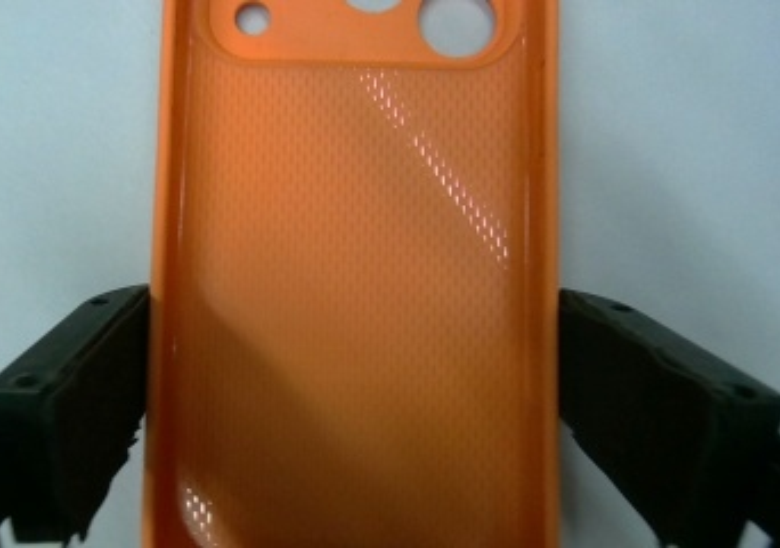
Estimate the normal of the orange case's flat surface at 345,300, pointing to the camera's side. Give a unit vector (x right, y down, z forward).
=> [0.16, -0.12, -0.98]
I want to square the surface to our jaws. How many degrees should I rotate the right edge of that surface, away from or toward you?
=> Turn it away from me by 1 deg.
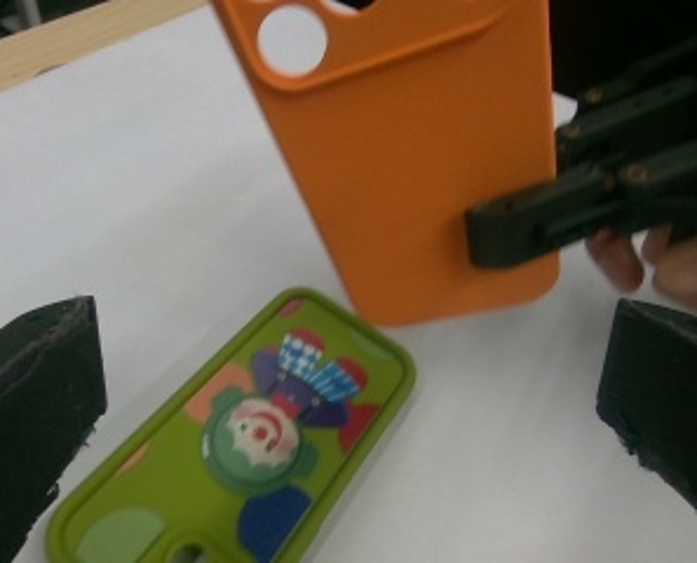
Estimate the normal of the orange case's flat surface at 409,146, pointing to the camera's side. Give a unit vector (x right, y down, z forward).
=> [0.02, 0.70, -0.71]
